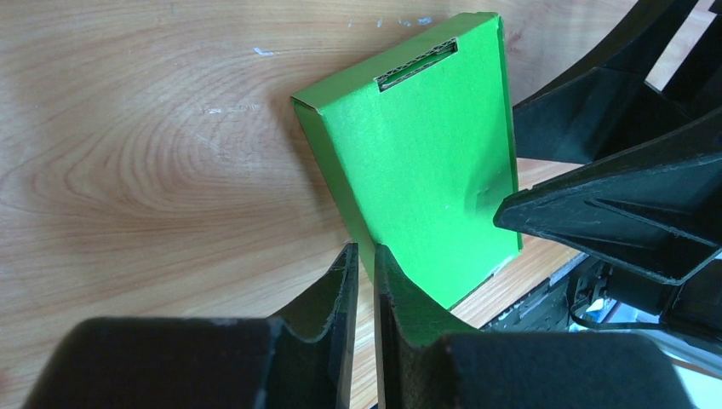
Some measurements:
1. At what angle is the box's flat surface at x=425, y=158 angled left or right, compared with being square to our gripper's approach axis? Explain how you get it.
Normal (right, down, forward): x=0.50, y=0.34, z=-0.80
Fingers: x=0.02, y=-0.77, z=0.64
Result: 34° right
